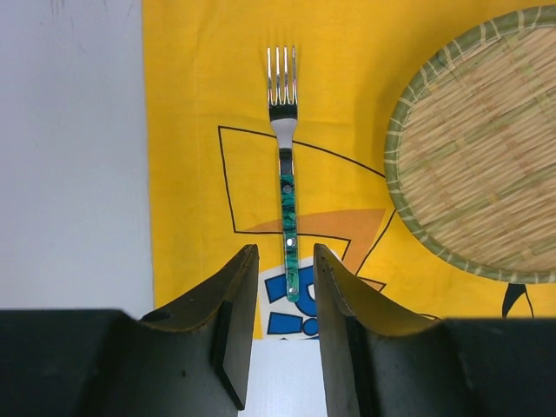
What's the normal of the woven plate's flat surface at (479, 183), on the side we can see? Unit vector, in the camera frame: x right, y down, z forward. (-0.35, 0.02, -0.94)
